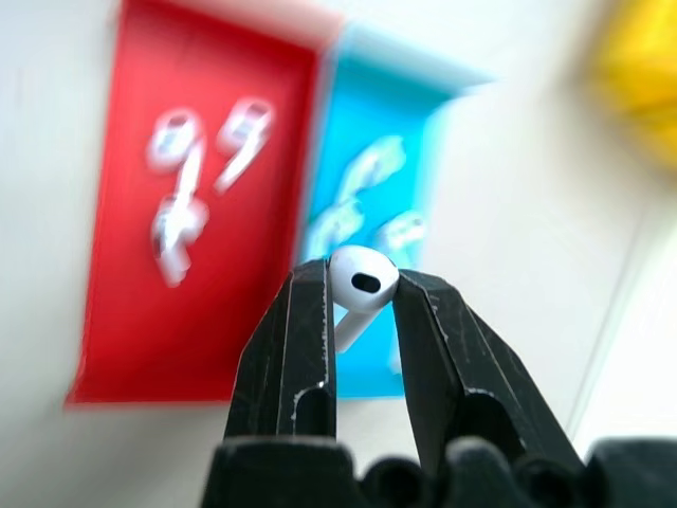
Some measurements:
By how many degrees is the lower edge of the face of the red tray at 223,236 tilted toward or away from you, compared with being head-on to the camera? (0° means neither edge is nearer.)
4° away.
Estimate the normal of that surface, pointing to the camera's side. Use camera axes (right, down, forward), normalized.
[0.37, 0.11, -0.92]
